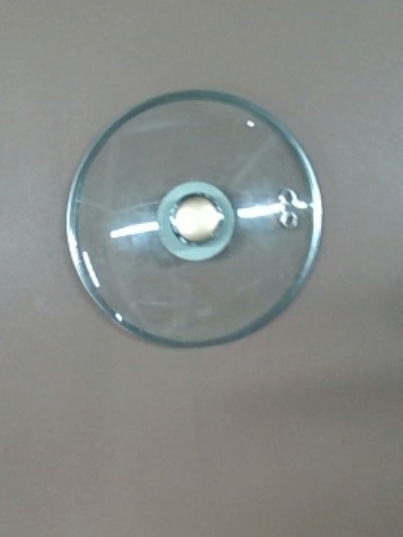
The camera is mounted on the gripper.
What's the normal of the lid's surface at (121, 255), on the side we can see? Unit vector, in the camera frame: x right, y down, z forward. (0.06, 0.02, -1.00)
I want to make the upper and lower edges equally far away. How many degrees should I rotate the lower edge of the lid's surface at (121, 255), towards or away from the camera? 0°.
